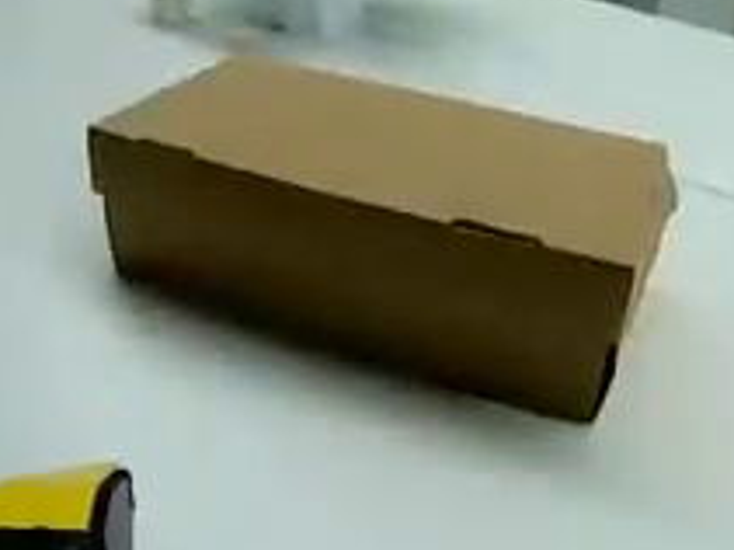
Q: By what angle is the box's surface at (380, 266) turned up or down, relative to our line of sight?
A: down by 34 degrees
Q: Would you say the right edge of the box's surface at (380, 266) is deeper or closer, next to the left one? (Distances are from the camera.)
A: closer
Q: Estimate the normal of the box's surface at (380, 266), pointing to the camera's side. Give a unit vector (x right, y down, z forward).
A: x=-0.43, y=0.52, z=-0.74
